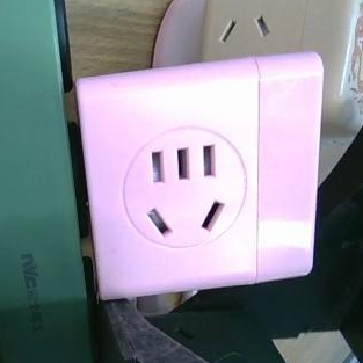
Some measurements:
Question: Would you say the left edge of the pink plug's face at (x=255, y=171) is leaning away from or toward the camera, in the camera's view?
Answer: toward

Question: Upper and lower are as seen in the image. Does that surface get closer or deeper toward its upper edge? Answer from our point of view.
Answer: closer

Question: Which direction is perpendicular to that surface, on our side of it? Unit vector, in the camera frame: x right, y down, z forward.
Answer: (0.25, 0.20, -0.95)

